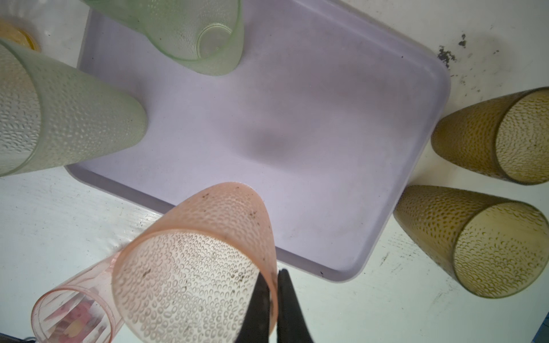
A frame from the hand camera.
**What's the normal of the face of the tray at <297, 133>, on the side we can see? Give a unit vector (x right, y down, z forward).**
[0.01, 0.18, -0.98]

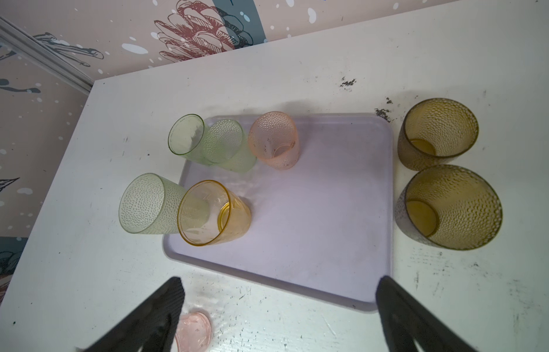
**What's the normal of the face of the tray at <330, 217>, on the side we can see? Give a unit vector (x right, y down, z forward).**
[-0.31, -0.30, -0.90]

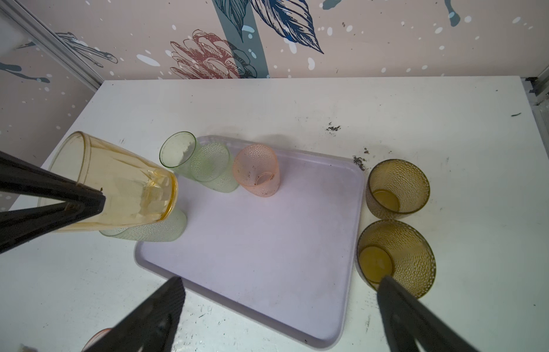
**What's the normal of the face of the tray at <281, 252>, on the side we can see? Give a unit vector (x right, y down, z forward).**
[-0.23, -0.43, -0.87]

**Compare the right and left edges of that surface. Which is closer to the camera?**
The right edge.

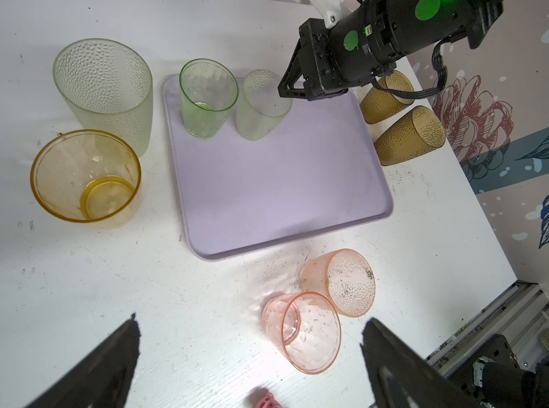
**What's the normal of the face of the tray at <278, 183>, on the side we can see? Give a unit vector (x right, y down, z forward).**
[0.42, -0.27, -0.87]

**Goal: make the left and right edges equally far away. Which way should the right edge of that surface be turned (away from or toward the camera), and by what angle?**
Turn it 27° toward the camera.

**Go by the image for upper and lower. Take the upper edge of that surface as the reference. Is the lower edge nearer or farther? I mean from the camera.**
Nearer.

